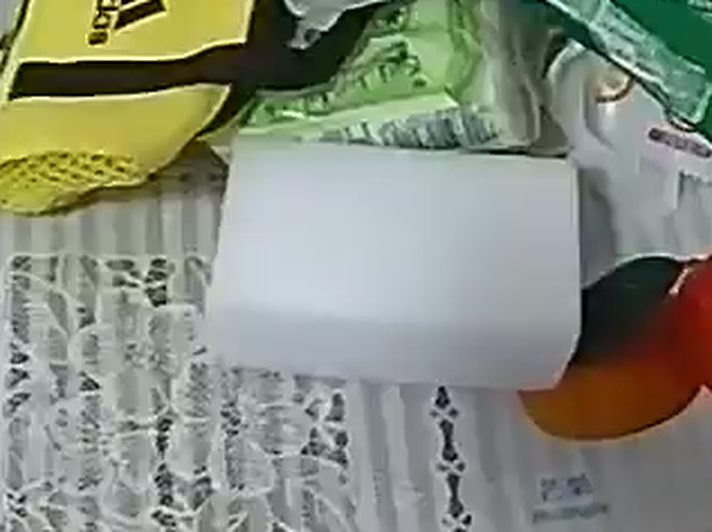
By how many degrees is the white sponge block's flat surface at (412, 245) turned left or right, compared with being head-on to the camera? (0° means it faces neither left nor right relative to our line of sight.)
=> right by 7°
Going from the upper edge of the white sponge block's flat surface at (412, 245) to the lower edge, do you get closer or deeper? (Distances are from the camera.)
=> closer
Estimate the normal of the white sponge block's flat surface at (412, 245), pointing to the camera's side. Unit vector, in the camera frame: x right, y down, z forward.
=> (0.08, -0.38, -0.92)
